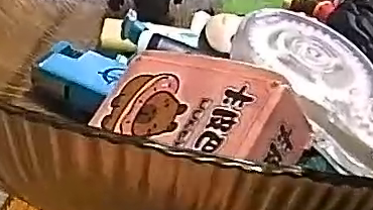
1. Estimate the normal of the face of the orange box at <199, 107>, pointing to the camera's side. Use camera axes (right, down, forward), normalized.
[-0.37, -0.67, -0.64]
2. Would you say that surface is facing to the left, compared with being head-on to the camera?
yes
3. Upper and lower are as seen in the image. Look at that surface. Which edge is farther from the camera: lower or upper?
the upper edge
